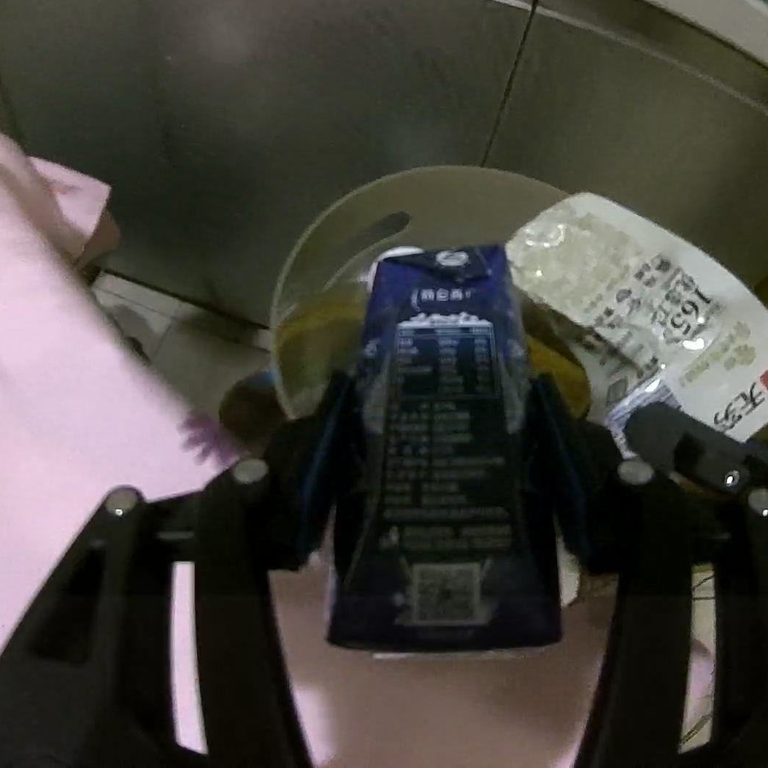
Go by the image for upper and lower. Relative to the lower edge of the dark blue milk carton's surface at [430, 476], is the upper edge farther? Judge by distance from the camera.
yes
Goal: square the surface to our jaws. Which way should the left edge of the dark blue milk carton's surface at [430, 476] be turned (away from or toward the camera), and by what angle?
turn it 3 degrees toward the camera
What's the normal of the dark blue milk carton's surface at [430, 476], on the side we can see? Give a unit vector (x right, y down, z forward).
[-0.13, -0.53, -0.84]
